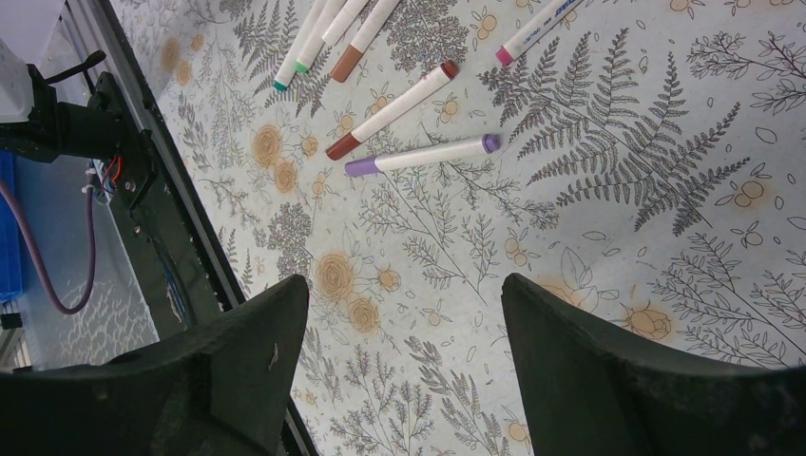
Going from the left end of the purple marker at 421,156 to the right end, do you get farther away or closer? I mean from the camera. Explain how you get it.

Ends: right 499,142; left 345,170
Axis, left to right (right, down, forward): x=0.84, y=-0.07, z=-0.54
Result: Closer.

